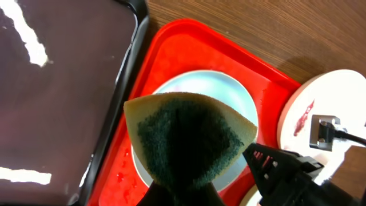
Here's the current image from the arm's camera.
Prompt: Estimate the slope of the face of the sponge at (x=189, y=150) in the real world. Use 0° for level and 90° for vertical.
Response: 36°

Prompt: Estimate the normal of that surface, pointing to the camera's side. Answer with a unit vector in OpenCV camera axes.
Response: (-0.02, -0.32, -0.95)

